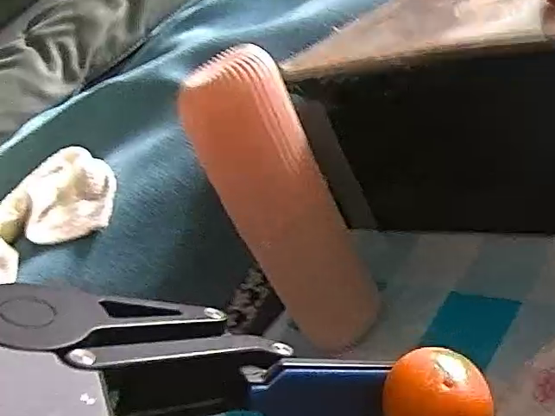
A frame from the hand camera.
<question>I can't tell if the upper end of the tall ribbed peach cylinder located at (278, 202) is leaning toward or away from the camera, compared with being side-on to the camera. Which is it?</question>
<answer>Toward.</answer>
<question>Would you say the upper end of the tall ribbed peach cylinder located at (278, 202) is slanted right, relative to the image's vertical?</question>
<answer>Nope.</answer>
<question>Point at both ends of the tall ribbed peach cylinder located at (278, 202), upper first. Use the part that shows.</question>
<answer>(215, 57) and (354, 342)</answer>
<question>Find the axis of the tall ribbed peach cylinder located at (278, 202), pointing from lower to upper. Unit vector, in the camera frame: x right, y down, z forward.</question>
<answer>x=-0.45, y=-0.80, z=-0.40</answer>
